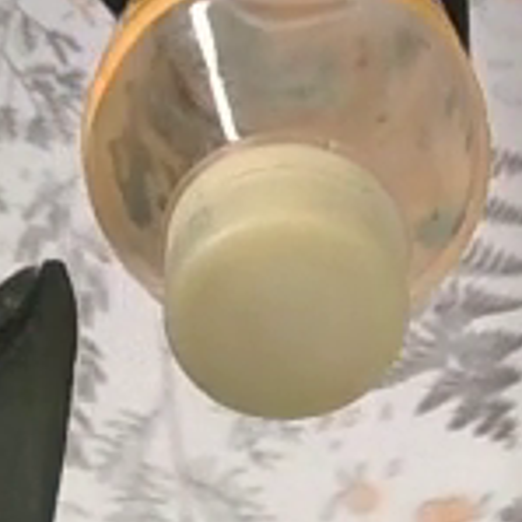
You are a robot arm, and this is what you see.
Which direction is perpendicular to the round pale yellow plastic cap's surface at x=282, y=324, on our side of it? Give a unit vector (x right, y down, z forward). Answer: [0.04, 0.46, -0.89]
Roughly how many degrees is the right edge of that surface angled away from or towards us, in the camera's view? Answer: 4° away from us
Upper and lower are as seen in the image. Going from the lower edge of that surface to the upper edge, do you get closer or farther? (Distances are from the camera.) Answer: closer
